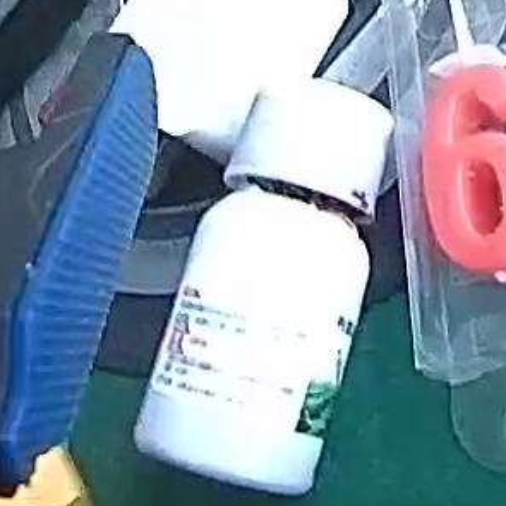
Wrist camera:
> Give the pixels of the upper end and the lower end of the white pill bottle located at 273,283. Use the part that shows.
334,84 and 212,479
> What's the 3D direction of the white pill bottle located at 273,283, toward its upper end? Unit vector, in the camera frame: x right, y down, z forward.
(0.29, -0.93, 0.24)
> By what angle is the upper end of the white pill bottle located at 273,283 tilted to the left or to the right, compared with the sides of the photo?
right by 17°
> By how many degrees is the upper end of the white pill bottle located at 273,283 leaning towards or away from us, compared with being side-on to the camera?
away by 13°
